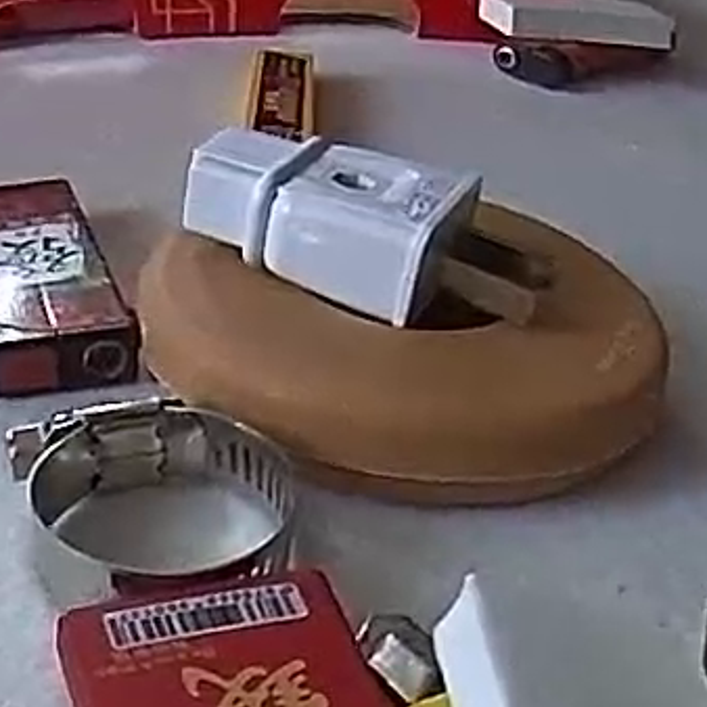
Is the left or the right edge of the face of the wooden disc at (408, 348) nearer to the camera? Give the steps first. Normal (right, down, forward): x=0.10, y=-0.82, z=-0.57
Result: left
